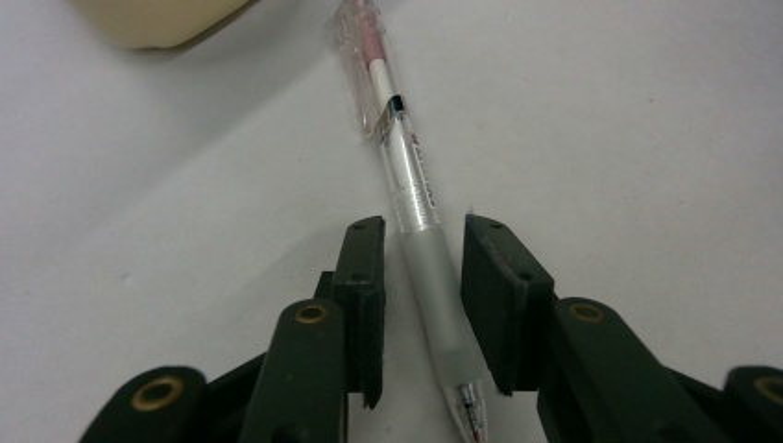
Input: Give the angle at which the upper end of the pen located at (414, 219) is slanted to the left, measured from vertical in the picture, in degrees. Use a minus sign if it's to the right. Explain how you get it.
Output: Ends: upper (348, 0); lower (482, 442)
Result: 17
